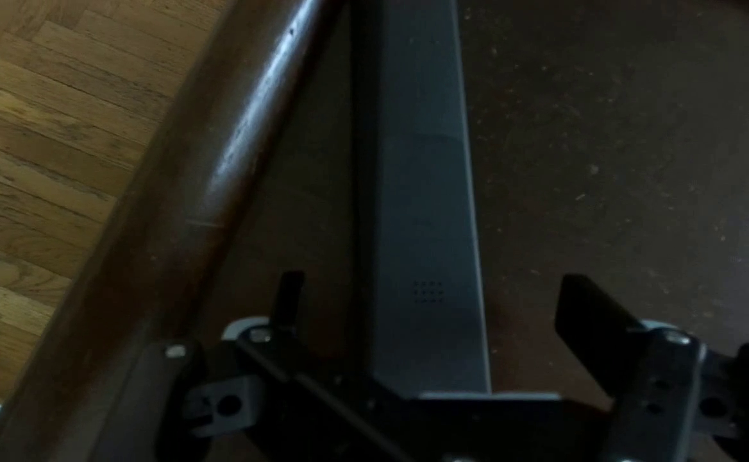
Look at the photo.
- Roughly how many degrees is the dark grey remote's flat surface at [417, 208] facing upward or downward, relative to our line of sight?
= 14 degrees up
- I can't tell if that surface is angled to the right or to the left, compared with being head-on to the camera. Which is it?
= right
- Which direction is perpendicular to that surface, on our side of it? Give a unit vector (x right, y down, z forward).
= (0.15, -0.18, -0.97)
